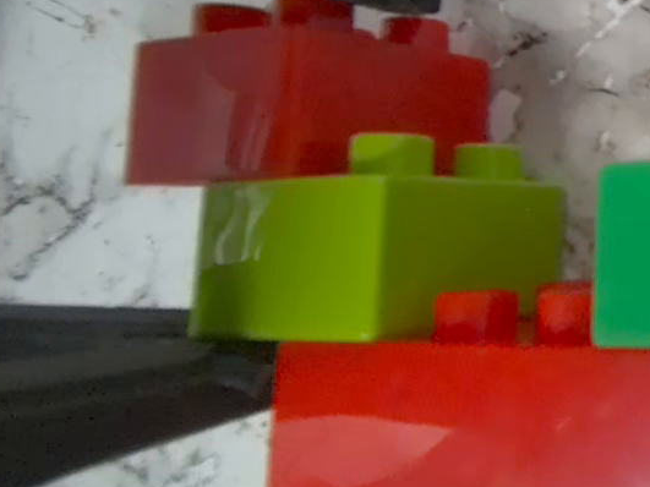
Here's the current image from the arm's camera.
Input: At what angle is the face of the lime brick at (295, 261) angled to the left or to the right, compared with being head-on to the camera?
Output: 55° to the left
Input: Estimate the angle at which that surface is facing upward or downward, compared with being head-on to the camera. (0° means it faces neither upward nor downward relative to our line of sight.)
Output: 1° downward
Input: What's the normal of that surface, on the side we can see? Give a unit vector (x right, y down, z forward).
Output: [-0.81, 0.00, -0.59]
